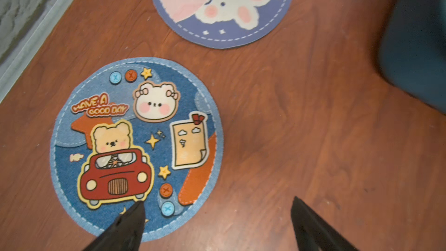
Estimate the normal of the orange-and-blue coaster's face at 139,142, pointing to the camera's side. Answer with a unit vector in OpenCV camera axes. (0.03, -0.09, -1.00)
